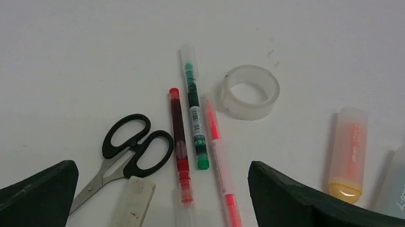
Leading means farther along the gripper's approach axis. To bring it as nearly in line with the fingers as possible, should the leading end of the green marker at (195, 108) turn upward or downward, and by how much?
turn it down by 6 degrees
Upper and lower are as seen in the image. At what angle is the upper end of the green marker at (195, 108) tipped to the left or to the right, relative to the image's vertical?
left by 8 degrees
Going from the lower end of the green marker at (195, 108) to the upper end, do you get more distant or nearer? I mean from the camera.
more distant
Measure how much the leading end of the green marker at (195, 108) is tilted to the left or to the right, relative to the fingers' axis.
left by 4 degrees
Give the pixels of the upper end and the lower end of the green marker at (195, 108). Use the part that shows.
(186, 45) and (203, 169)
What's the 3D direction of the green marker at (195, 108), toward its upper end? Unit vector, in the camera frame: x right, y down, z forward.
(-0.13, -0.78, 0.61)
